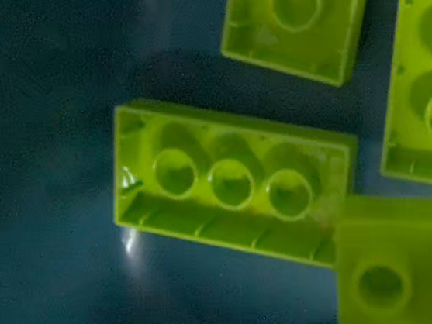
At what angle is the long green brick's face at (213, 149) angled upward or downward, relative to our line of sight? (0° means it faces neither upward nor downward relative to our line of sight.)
20 deg down
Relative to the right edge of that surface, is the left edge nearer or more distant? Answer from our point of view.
More distant
